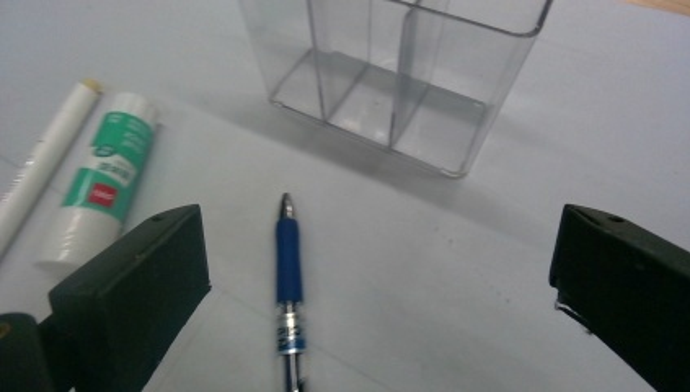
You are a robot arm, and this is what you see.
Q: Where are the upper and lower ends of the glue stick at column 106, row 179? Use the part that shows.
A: column 142, row 98 and column 66, row 267
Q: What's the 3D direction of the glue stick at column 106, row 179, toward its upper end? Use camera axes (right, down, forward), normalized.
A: [0.03, -0.86, 0.51]
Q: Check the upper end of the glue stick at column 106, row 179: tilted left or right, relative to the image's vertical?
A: right
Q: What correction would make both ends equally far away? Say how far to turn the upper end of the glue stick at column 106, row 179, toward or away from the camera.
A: turn it toward the camera by 27 degrees
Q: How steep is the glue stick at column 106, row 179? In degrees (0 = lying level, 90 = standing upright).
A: 1 degree
